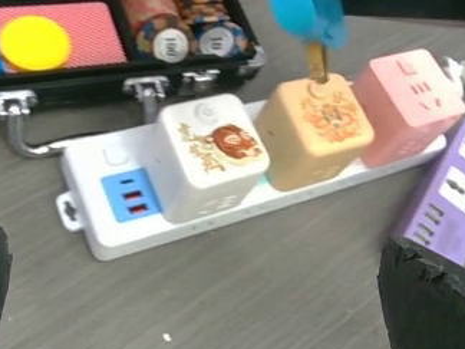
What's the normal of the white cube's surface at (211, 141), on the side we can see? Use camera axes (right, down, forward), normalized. (0.30, -0.44, -0.84)
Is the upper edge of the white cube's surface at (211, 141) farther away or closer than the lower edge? Farther away.
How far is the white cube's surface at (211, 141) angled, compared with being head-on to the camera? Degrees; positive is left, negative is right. -18
